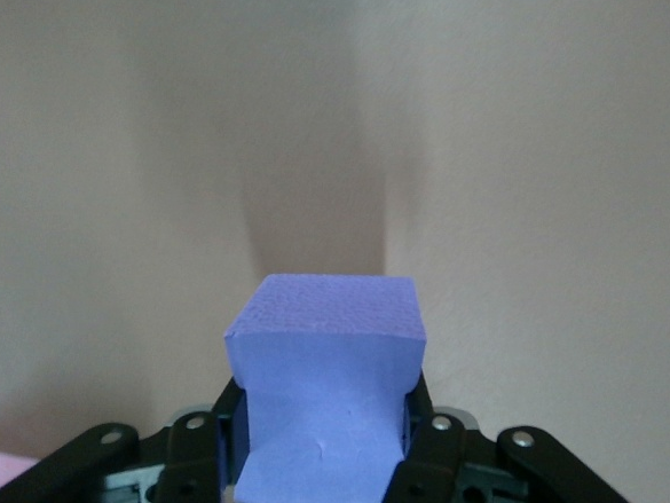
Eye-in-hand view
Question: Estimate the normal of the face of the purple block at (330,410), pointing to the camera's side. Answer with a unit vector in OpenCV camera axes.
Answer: x=-0.06, y=0.20, z=-0.98

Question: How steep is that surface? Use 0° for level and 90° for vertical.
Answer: 1 degree.

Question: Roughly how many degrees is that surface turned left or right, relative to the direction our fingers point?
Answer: Left by 1 degree.

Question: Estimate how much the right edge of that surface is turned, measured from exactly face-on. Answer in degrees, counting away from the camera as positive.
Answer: -5

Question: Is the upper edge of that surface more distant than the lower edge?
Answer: No.

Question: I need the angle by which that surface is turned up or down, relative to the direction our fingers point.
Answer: Down by 4 degrees.

